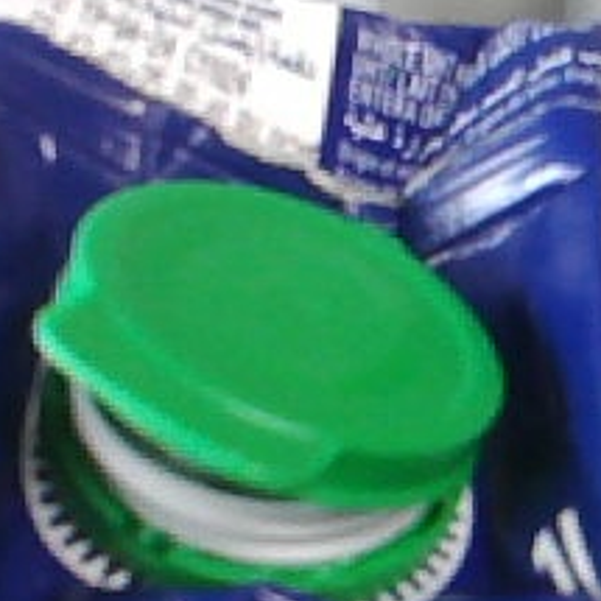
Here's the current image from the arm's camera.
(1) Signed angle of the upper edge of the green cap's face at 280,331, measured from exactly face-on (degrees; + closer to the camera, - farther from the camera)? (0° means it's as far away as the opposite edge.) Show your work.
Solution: Normal (right, down, forward): (0.32, -0.76, -0.56)
Result: -52
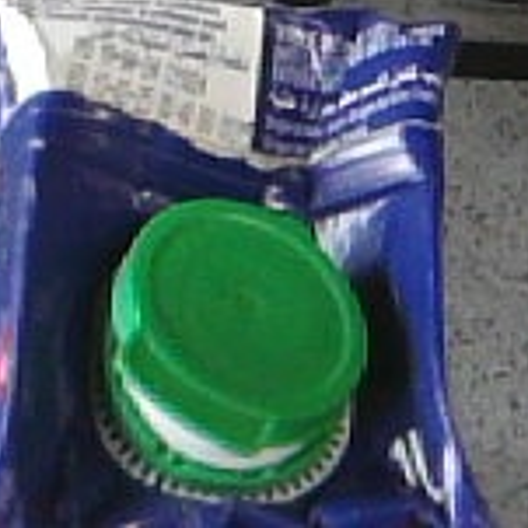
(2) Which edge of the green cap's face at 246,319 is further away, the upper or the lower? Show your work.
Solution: Normal (right, down, forward): (0.28, -0.65, -0.71)
Result: upper
